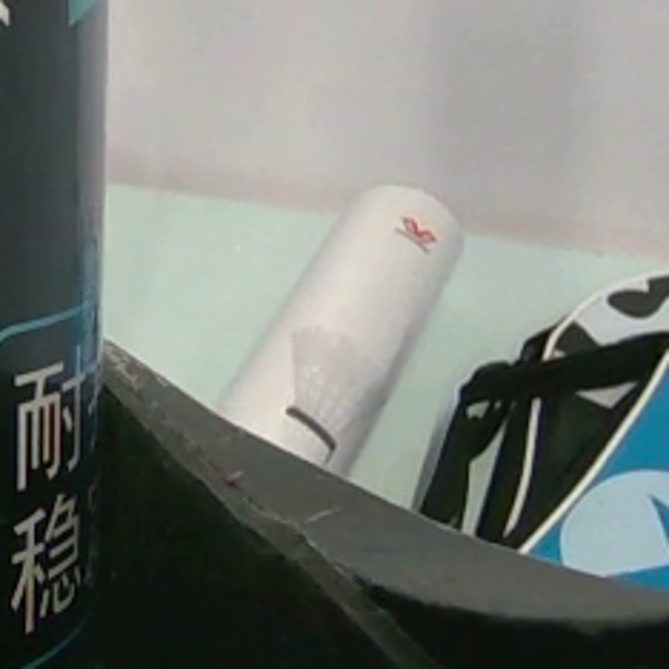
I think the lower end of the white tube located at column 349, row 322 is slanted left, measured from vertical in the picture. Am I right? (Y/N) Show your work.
Ends: lower column 279, row 448; upper column 422, row 191
Result: Y
